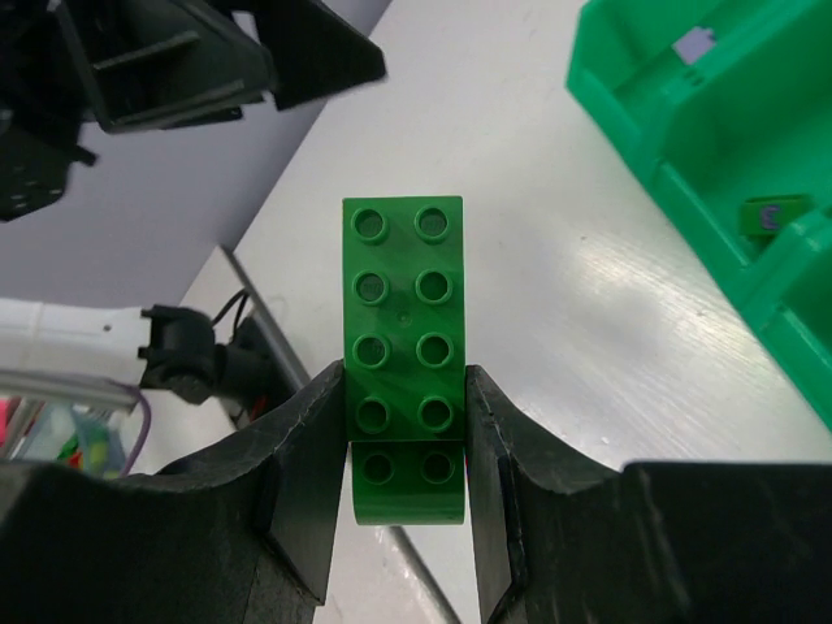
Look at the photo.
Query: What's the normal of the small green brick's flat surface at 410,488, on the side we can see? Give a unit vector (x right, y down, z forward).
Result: (-0.05, 0.13, -0.99)
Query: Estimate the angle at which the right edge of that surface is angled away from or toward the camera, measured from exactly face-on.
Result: toward by 4°
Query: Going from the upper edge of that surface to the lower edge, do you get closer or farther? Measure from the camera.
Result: farther
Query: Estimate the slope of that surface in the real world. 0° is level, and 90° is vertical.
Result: 47°
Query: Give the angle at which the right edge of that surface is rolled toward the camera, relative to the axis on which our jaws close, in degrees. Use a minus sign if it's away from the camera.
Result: 1
